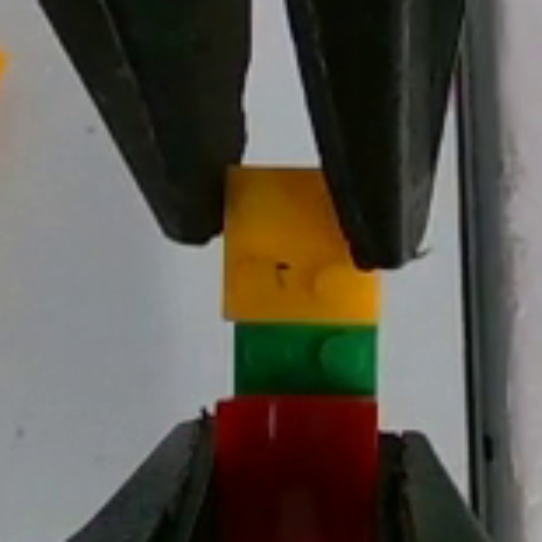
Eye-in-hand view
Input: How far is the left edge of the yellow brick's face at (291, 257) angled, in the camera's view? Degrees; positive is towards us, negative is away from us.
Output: -2
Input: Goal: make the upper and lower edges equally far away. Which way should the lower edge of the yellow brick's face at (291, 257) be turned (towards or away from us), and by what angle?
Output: turn it 2° towards us
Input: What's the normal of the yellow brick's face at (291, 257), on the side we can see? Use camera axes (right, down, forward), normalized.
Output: (-0.05, 0.05, -1.00)
